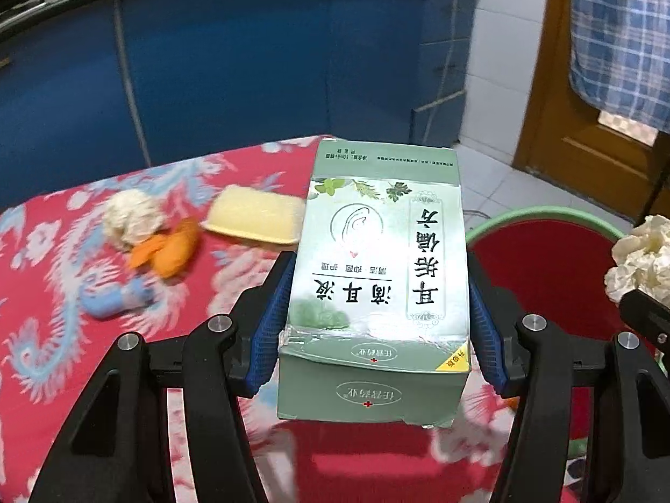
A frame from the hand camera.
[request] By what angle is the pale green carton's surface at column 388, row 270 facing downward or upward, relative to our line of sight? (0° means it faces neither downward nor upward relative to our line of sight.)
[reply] 19 degrees up
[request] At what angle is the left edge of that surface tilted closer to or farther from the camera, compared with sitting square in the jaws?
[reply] 0 degrees
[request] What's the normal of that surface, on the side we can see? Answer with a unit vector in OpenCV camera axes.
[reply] (-0.11, -0.38, -0.92)
